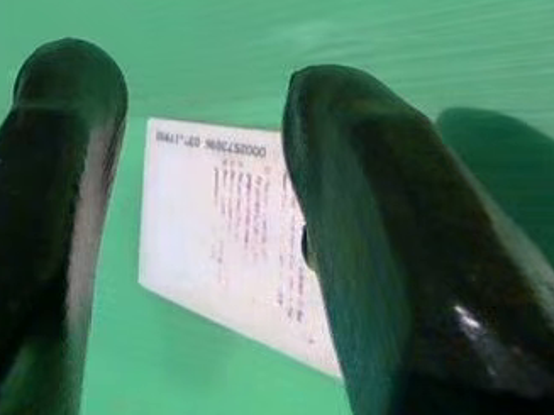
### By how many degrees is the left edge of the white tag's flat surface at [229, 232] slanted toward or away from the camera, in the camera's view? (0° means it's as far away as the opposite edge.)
Away by 46 deg.

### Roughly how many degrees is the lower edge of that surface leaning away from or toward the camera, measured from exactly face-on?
Away by 6 deg.

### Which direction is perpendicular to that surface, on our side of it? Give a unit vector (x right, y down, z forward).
(-0.67, 0.06, -0.74)

